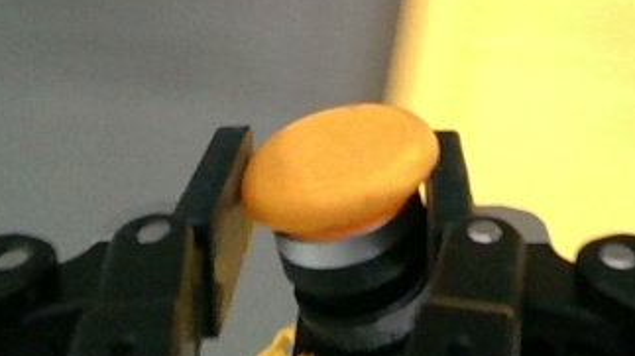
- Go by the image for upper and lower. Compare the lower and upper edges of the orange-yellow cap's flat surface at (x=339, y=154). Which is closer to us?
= the lower edge
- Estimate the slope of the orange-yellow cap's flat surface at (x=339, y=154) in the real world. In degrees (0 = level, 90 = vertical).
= 88 degrees
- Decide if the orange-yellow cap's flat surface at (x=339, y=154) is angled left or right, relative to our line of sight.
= left
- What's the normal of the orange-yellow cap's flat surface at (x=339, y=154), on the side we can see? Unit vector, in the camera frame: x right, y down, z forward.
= (-0.18, -0.79, -0.58)
